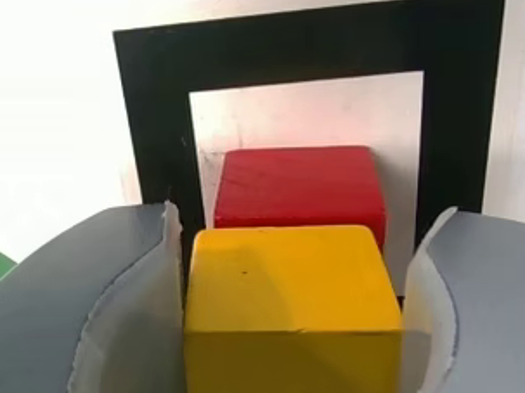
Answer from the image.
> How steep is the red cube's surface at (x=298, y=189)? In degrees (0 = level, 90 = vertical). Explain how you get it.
Normal (right, down, forward): [-0.04, -0.89, -0.46]
Up: [-0.01, 0.44, -0.90]
Result: 89°
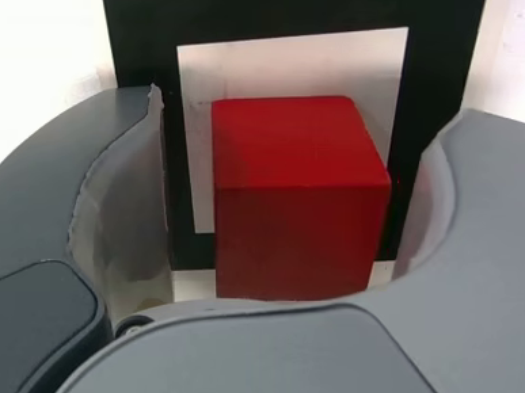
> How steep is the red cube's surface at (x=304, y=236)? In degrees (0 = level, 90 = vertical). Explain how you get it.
Normal (right, down, forward): [0.09, 0.59, -0.80]
Up: [0.11, 0.64, -0.76]
Result: 4°
